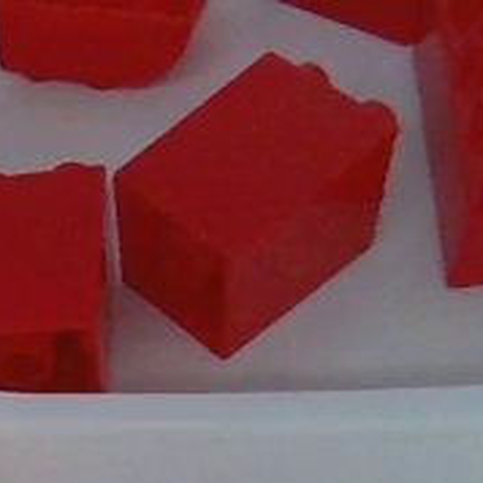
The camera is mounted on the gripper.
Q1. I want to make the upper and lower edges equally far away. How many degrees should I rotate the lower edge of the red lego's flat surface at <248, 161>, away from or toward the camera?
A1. Turn it 43 degrees away from the camera

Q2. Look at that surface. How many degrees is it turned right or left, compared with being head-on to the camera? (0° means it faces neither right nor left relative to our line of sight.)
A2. 1 degree right

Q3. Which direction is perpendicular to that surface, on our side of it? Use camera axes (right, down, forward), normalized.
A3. x=0.02, y=-0.64, z=-0.77

